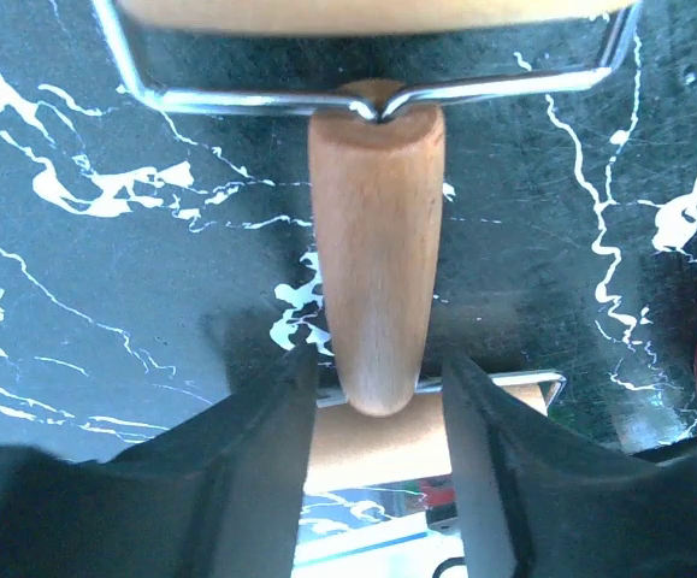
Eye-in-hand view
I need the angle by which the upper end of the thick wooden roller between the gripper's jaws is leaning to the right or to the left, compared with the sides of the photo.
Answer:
Left by 1 degree
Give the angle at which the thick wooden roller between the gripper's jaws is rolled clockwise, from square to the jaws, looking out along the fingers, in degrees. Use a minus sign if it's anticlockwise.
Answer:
0
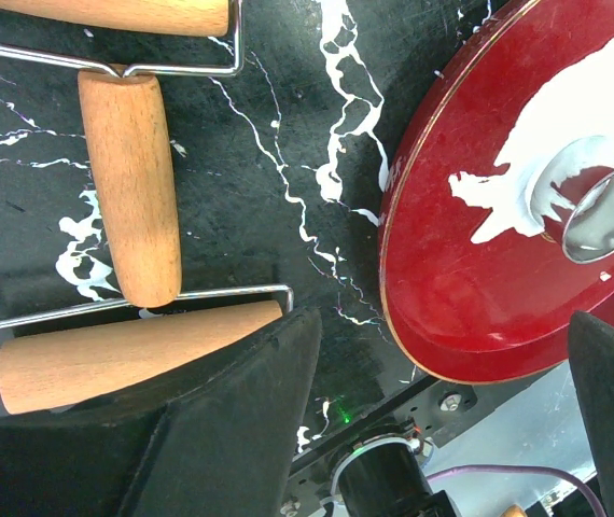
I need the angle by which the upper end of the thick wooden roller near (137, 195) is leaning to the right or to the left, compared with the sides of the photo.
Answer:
Left by 9 degrees
